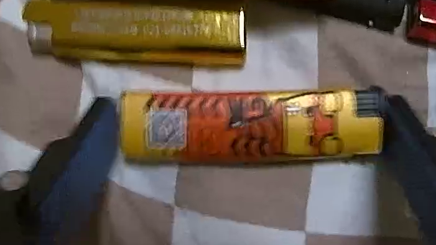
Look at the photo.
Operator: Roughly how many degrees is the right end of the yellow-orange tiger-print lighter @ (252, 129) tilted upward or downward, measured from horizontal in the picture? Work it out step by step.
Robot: Ends: right (386, 120); left (118, 127)
Result: 2 deg up
